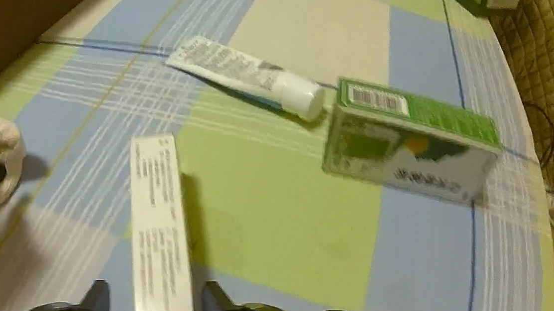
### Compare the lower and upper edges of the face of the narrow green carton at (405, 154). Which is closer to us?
The upper edge

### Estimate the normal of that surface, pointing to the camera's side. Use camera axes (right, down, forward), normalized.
(-0.15, 0.72, -0.67)

